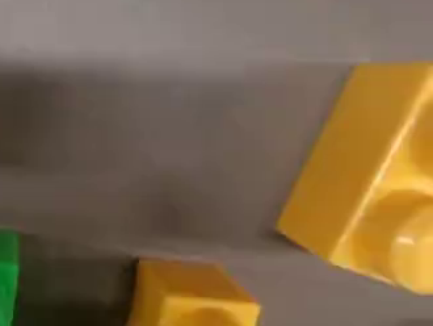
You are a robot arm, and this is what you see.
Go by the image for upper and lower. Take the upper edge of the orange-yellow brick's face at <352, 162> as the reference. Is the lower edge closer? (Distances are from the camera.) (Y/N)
Y

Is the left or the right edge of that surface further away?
The left edge

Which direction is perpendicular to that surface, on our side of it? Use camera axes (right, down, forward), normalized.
(-0.87, -0.33, -0.37)

